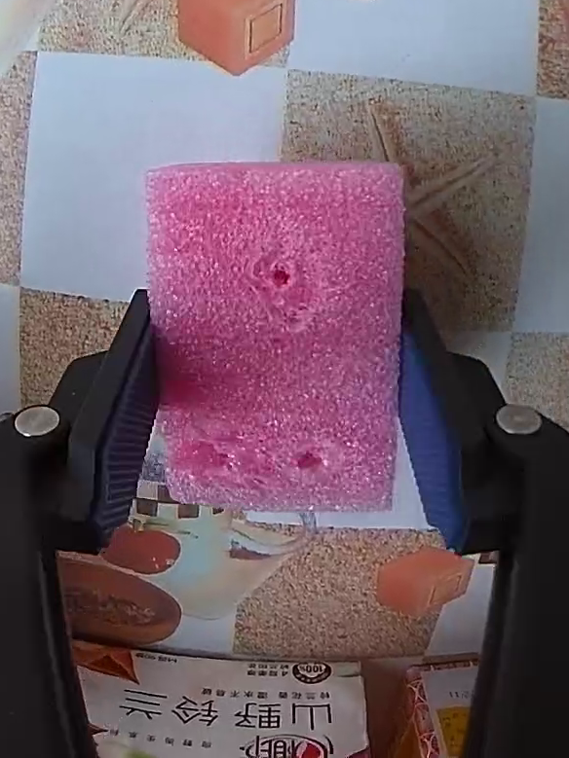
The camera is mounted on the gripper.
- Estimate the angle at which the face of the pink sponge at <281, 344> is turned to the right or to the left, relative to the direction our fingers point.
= 2° to the left.
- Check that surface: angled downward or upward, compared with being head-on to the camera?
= Downward.
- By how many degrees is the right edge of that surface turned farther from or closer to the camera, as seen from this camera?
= 1° closer to the camera.
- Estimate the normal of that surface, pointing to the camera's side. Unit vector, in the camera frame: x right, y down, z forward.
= x=-0.01, y=0.38, z=-0.92
